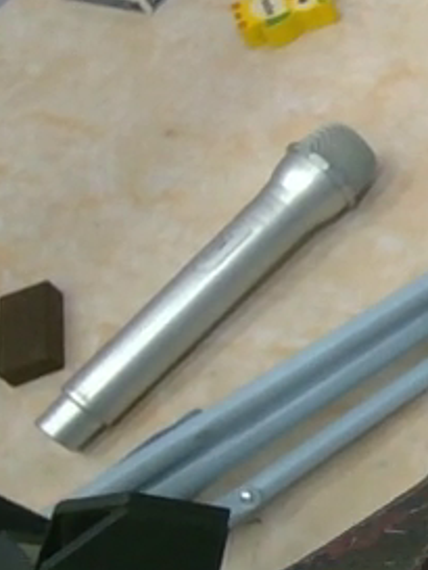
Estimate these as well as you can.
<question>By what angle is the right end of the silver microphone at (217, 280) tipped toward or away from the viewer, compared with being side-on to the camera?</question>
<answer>away by 5 degrees</answer>
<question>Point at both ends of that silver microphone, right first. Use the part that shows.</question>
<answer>(362, 139) and (54, 440)</answer>
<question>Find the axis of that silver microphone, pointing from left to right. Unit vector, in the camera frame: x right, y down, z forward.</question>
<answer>(0.68, -0.73, 0.08)</answer>
